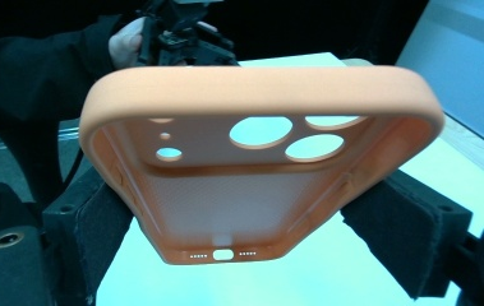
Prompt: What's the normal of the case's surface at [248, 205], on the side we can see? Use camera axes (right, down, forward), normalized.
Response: x=0.09, y=0.84, z=-0.53

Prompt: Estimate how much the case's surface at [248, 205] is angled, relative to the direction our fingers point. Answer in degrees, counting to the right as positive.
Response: 3

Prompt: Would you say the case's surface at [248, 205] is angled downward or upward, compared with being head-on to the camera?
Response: Down

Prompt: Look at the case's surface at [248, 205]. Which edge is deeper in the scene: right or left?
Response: The right edge

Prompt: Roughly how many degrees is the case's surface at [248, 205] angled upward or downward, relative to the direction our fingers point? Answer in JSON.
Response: {"direction": "down", "degrees": 39}

